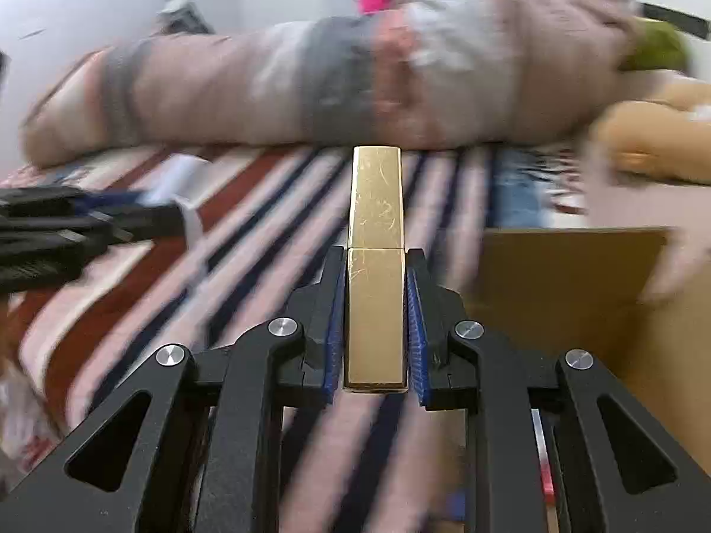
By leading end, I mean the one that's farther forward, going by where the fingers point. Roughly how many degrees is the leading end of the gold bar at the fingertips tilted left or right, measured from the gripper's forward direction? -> 2° right
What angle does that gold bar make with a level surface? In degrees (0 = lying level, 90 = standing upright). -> 21°
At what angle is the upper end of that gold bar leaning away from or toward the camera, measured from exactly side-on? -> 28° away from the camera
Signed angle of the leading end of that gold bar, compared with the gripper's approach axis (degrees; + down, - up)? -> -34
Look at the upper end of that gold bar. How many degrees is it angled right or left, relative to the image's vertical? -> 1° right
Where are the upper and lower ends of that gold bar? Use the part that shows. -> (377, 147) and (374, 393)
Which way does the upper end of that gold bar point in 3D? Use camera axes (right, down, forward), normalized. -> x=0.04, y=-0.90, z=0.43
